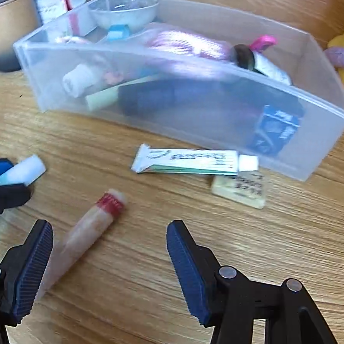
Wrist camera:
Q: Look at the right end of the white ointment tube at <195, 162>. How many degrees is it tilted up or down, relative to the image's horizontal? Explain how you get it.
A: Ends: right <258, 164>; left <131, 160>
Result: Down by 2 degrees.
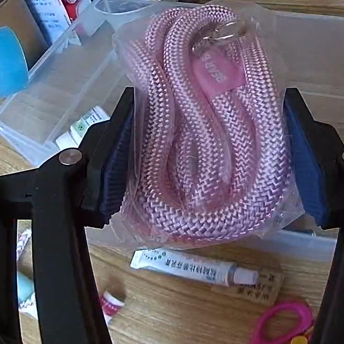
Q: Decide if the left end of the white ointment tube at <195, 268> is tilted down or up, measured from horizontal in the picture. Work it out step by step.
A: Ends: left <133, 252>; right <258, 277>
Result: Up.
